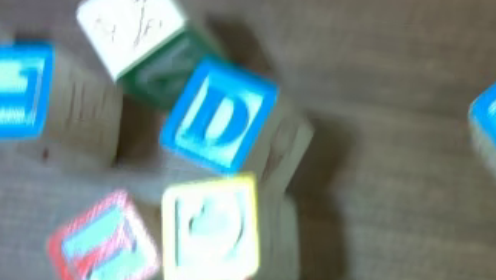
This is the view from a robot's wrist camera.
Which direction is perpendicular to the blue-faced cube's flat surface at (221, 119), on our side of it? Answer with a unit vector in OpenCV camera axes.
[-0.46, -0.33, -0.83]
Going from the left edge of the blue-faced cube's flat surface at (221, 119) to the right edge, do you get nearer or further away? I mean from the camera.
nearer
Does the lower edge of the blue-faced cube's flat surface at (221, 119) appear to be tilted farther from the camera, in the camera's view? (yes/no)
no
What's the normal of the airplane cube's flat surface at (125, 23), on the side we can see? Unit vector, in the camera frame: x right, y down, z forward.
[-0.47, -0.32, -0.82]
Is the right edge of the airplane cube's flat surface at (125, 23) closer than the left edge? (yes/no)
yes
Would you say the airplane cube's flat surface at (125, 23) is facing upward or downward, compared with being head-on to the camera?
up
